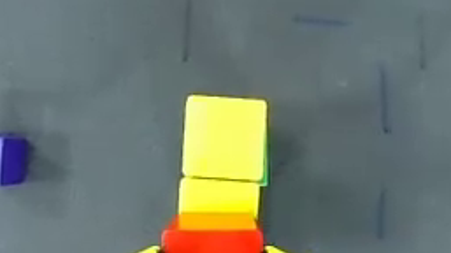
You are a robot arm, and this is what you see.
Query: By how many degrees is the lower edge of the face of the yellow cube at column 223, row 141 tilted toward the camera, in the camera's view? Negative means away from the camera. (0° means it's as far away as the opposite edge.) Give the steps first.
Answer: Normal (right, down, forward): [0.00, -0.08, -1.00]
Result: 2
